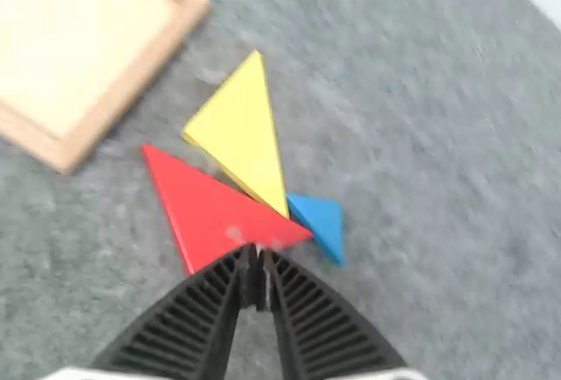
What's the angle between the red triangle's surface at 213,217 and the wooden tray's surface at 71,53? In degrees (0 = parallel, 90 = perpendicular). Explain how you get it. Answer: Normal (right, down, forward): [0.40, -0.26, -0.88]
Other normal: [0.39, -0.27, -0.88]
Result: 1 degree
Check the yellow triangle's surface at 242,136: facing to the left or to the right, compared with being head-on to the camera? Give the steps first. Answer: Normal (right, down, forward): [0.39, -0.27, -0.88]
Result: right
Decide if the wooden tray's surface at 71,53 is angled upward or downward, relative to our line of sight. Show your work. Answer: Normal (right, down, forward): [0.39, -0.27, -0.88]
Result: up
